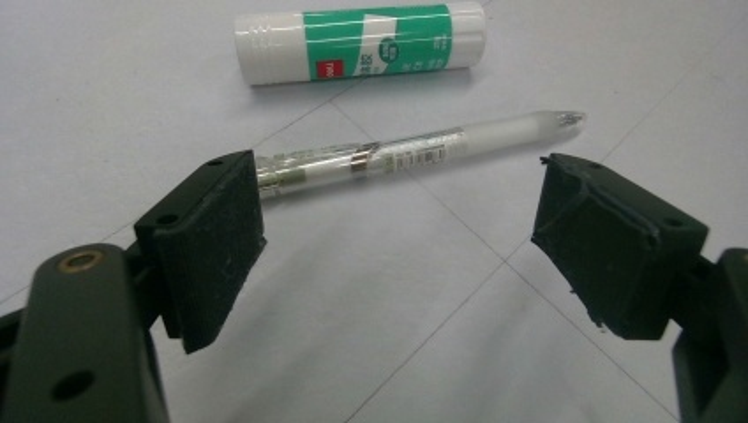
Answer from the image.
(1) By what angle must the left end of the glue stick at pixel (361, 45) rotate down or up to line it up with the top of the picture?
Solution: Turn it 3° up
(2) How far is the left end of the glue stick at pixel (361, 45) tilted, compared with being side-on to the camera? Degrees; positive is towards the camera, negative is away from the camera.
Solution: 6
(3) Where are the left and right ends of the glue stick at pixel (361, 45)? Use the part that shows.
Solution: (237, 53) and (484, 38)
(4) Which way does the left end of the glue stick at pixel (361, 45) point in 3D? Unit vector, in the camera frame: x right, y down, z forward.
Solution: [-0.99, 0.10, -0.09]
